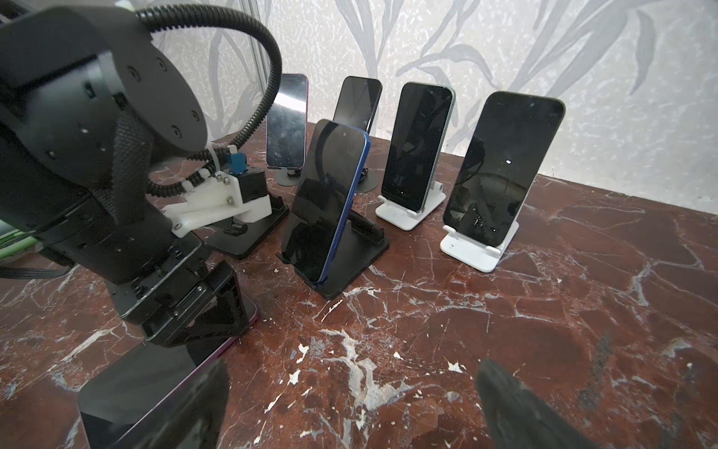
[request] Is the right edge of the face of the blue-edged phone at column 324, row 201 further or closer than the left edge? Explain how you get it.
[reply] Normal (right, down, forward): (-0.59, -0.03, -0.81)
Result: closer
